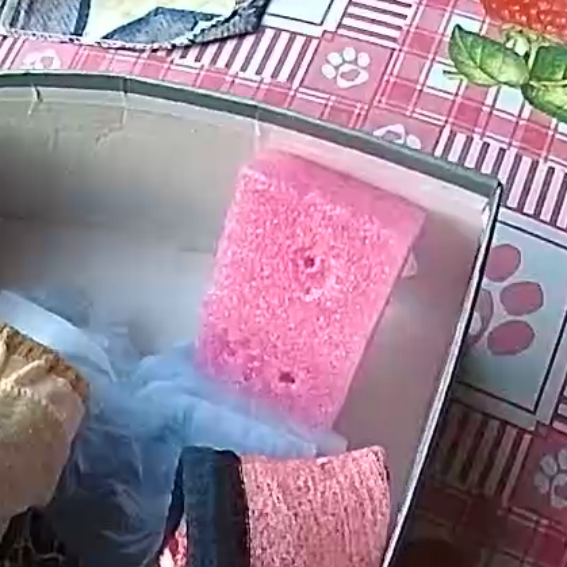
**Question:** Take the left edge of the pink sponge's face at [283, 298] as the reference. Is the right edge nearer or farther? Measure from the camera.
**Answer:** Nearer

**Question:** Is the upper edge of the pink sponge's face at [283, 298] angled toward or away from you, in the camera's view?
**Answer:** Toward

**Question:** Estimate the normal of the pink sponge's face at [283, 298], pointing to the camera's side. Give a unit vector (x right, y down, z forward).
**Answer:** x=-0.37, y=0.34, z=-0.86

